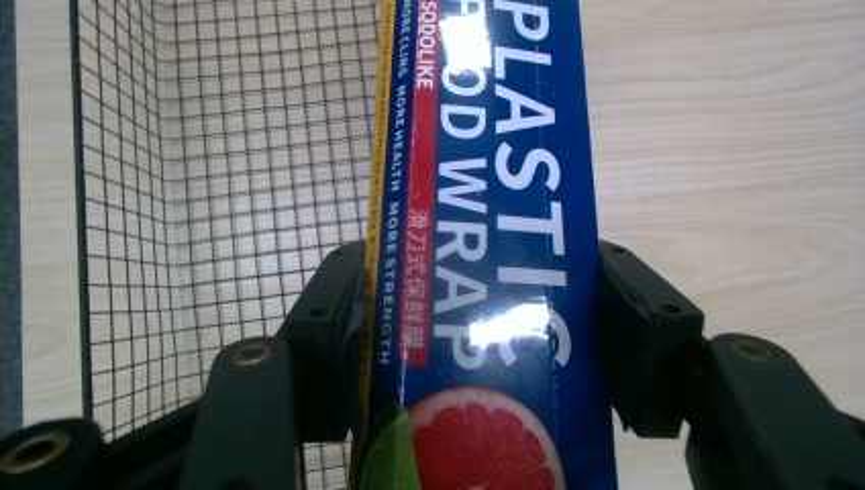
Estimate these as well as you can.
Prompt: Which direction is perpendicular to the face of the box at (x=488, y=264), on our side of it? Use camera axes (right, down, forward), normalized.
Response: [0.15, -0.30, -0.94]

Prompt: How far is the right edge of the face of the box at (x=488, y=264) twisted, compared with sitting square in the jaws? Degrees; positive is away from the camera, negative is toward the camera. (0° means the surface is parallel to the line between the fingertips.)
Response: 9

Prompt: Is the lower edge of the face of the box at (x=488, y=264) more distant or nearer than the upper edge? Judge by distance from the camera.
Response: Nearer.

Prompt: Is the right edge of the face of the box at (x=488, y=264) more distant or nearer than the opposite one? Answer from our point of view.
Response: More distant.

